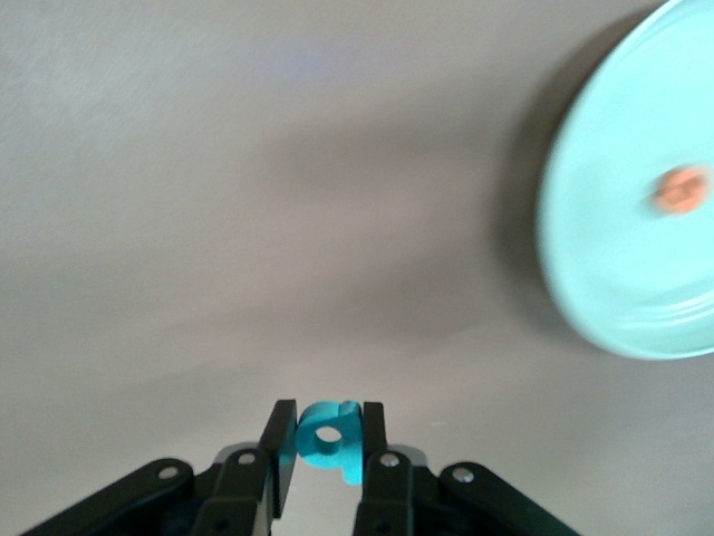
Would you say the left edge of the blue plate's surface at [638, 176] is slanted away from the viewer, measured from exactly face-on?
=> No.
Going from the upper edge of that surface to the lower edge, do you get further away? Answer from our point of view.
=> Yes.
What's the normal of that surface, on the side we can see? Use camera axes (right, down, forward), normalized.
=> x=0.14, y=0.35, z=-0.93
